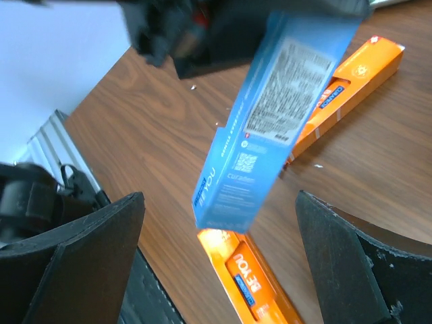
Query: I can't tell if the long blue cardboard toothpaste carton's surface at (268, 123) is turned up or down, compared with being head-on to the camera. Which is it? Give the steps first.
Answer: Normal (right, down, forward): [0.16, 0.44, -0.88]
Result: Down.
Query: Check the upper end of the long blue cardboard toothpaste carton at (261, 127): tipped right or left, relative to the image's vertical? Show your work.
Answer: Ends: upper (321, 1); lower (211, 235)
Result: Right.
